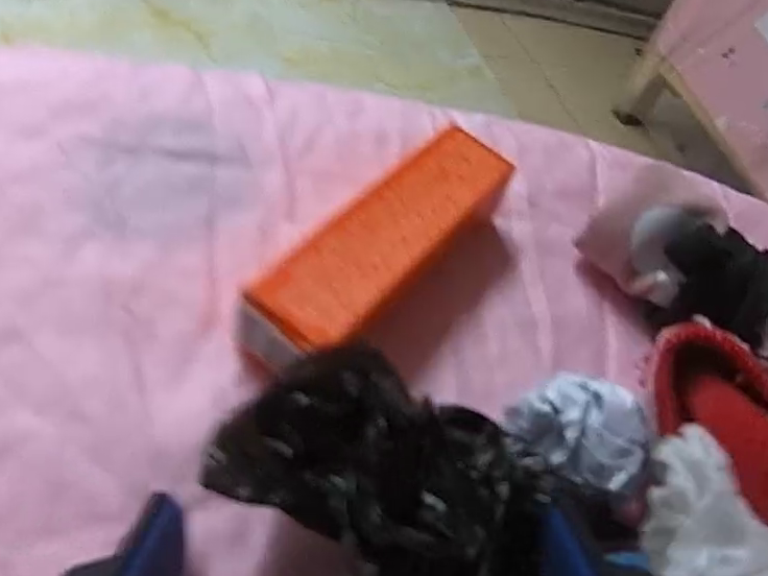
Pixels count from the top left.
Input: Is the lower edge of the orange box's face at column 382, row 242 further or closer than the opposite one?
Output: Closer.
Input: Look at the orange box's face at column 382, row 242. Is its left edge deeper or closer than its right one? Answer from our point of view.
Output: Closer.
